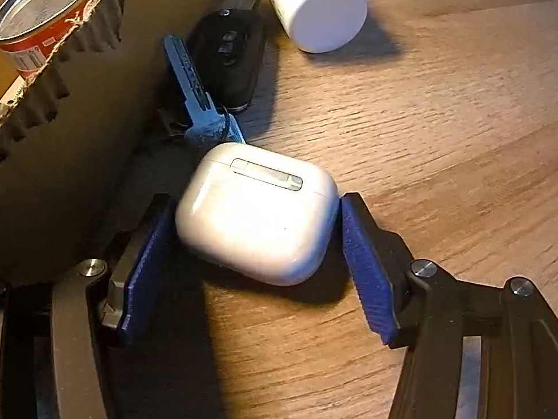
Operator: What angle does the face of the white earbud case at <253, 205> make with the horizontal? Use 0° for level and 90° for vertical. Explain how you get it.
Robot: Normal (right, down, forward): [0.00, -0.37, -0.93]
Up: [-0.01, -0.37, -0.93]
Result: 1 degree
